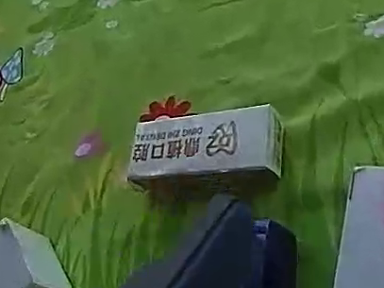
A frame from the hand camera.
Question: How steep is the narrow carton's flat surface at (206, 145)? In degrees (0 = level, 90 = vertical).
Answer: 1°

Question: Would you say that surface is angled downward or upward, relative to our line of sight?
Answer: Up

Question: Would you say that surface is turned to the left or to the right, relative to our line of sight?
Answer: Left

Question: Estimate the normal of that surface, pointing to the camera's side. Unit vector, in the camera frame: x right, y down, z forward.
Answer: (-0.54, -0.40, -0.74)

